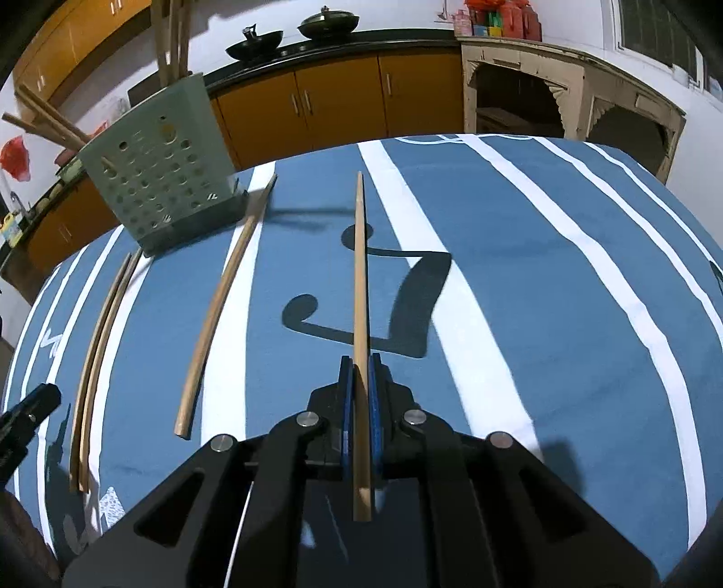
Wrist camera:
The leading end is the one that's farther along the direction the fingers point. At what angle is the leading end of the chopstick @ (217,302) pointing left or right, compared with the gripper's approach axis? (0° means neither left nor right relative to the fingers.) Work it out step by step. Ends: upper (276,174); lower (180,437)
Axis, lower to upper (right, down, forward): [0.00, -0.77, 0.64]
Fingers: [0.00, -0.26, 0.97]
Result: 0°
